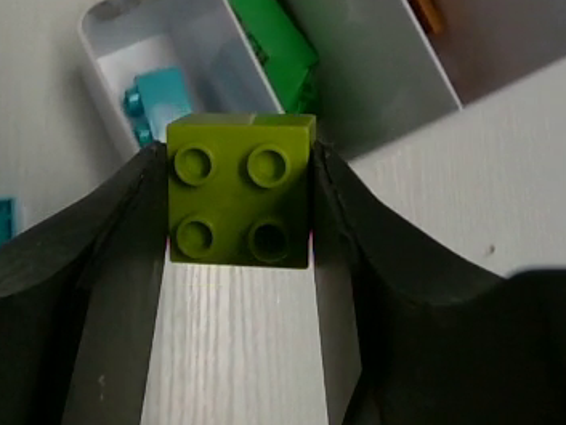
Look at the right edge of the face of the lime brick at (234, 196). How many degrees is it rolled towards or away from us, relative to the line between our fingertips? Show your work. Normal (right, down, forward): (-0.08, 0.19, -0.98)
Line between the fingertips: (1.00, 0.01, 0.02)
Result: 6° towards us
